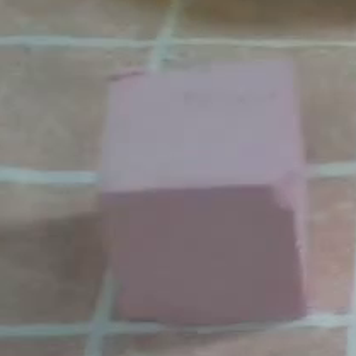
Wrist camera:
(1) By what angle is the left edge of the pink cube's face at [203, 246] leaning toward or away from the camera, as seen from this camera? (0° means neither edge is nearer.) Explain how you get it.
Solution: Normal (right, down, forward): (-0.11, 0.67, -0.74)
Result: 8° away
